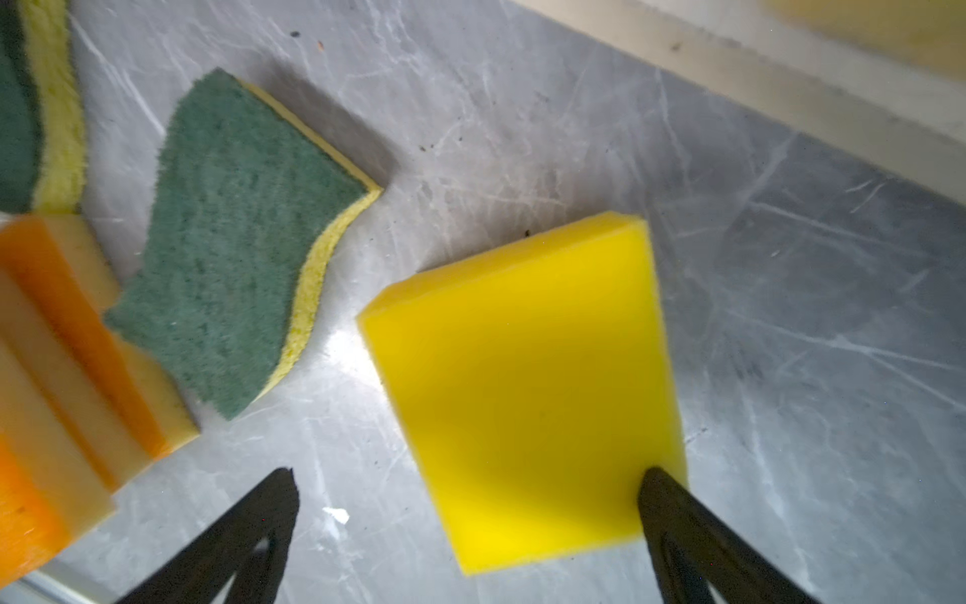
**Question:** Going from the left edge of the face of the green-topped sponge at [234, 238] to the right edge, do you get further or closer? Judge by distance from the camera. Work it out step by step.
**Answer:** Normal (right, down, forward): [-0.11, 0.19, -0.98]
Result: closer

